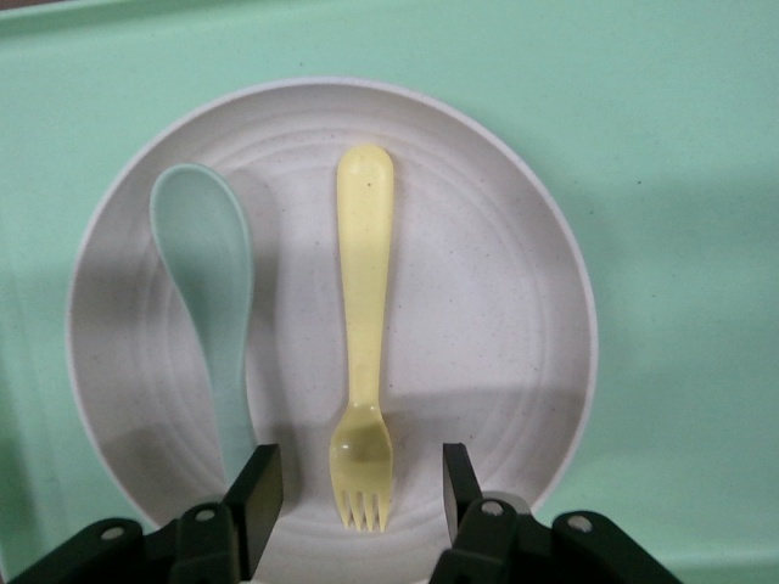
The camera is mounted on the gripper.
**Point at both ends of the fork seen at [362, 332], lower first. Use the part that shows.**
[356, 531] and [367, 145]

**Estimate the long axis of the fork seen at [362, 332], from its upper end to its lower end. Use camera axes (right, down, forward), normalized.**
x=-0.03, y=1.00, z=0.08

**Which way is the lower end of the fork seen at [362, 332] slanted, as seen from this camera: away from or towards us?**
Away.

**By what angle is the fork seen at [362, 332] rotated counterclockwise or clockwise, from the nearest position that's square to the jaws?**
3 deg CW.

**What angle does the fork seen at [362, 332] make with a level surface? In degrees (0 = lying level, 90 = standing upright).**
2 deg.

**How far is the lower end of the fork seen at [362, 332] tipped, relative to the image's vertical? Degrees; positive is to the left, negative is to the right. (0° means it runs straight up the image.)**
2

